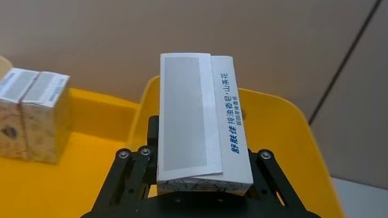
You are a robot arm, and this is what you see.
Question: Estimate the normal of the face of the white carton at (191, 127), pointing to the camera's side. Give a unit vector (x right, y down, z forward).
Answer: x=0.06, y=-0.52, z=-0.85

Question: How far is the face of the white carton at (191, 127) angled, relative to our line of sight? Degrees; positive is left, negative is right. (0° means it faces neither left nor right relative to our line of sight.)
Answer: -4

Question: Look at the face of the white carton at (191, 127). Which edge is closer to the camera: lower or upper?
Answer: Lower.

